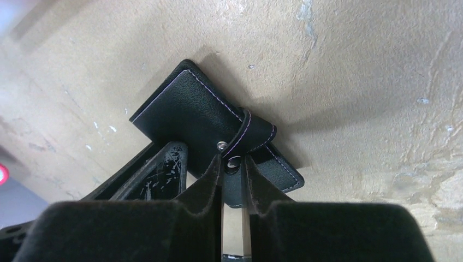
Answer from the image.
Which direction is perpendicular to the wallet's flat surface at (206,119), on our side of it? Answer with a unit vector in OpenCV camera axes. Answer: x=-0.28, y=0.57, z=-0.78
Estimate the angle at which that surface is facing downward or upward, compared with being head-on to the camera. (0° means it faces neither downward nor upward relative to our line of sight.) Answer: Down by 35°
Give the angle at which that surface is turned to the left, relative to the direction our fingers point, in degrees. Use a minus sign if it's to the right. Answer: 16
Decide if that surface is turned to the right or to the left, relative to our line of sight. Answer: Left
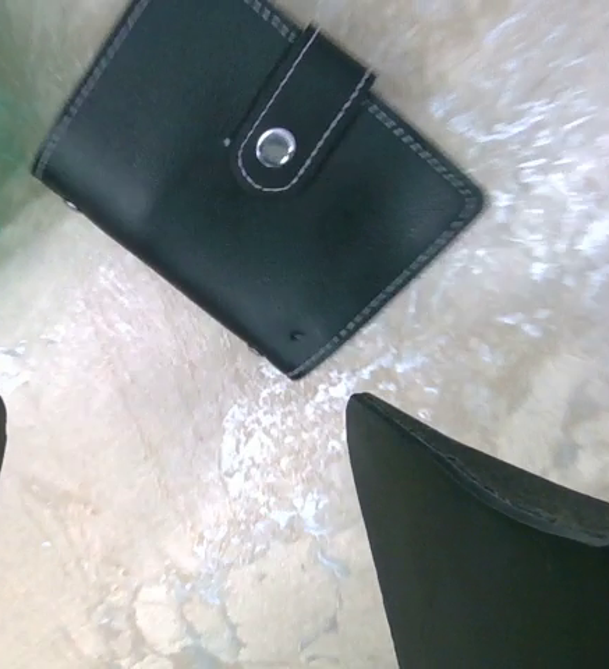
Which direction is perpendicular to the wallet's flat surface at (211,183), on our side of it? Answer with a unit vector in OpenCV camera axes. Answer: x=-0.02, y=0.44, z=-0.90
